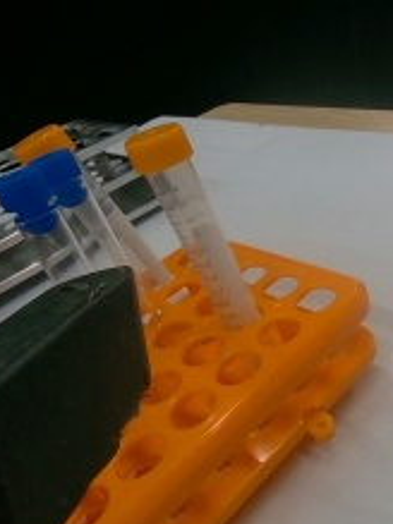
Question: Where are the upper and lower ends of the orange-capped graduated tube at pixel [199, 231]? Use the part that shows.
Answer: [149, 128] and [246, 325]

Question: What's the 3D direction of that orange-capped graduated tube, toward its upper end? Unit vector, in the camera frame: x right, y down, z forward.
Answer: [-0.40, -0.81, -0.42]

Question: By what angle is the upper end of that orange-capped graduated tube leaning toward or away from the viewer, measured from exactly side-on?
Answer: toward the viewer by 23°

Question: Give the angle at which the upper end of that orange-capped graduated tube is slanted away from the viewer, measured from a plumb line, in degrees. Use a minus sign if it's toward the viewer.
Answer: 3

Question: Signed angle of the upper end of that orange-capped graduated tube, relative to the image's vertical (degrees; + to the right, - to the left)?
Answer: -26

